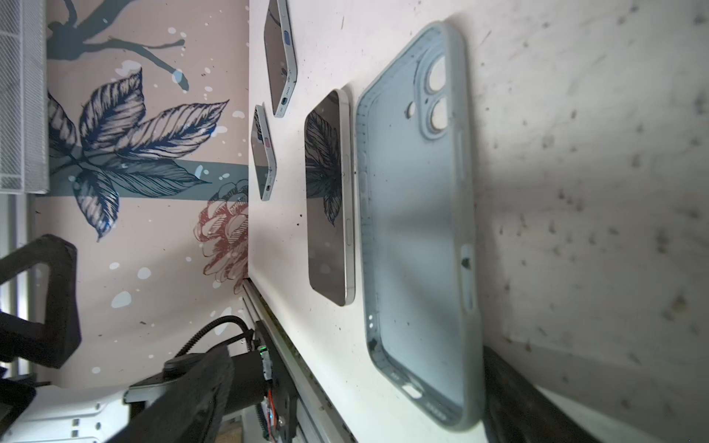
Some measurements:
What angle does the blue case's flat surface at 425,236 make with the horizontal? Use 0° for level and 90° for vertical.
2°
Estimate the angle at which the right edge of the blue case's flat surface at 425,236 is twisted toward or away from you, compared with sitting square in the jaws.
61° toward me
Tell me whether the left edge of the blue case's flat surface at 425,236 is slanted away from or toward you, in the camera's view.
away from me
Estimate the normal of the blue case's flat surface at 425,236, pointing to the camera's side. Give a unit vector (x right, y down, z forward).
[-0.87, 0.01, -0.50]
